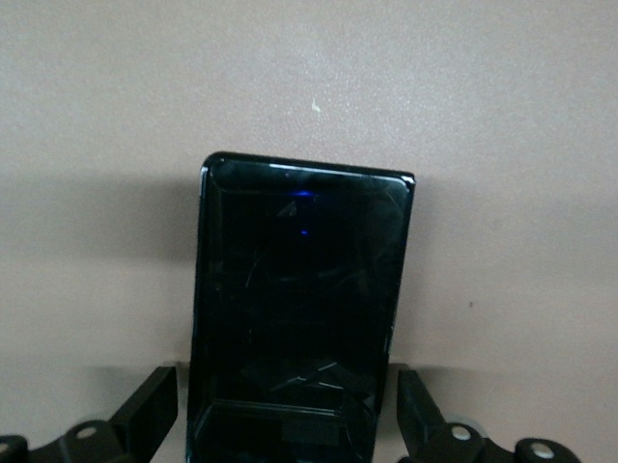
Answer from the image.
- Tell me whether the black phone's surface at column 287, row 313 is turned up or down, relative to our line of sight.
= down
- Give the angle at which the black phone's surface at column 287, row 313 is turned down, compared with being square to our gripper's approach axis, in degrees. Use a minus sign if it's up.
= 5
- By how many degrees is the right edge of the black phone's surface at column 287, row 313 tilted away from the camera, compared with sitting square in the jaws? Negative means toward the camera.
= 2
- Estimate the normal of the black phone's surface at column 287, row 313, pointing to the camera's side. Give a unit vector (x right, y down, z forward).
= (0.02, 0.16, -0.99)
